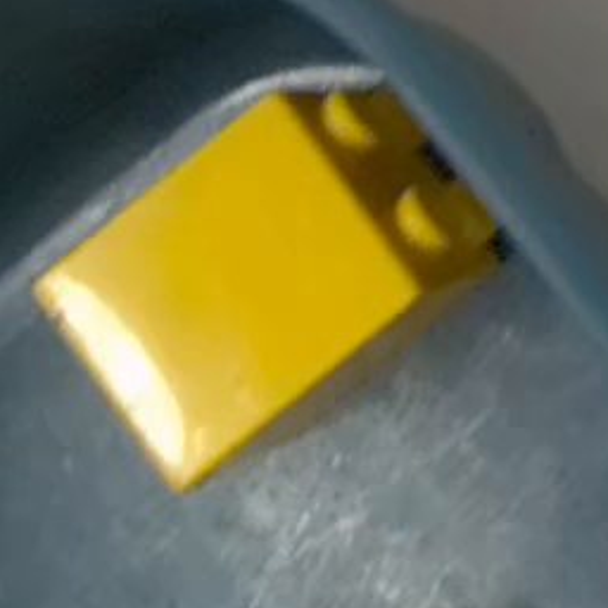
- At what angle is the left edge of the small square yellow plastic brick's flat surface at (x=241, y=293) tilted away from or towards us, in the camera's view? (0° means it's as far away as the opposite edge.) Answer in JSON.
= {"direction": "away", "degrees": 25}
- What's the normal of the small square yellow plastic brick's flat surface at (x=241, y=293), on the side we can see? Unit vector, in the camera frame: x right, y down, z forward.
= [-0.40, 0.15, -0.91]
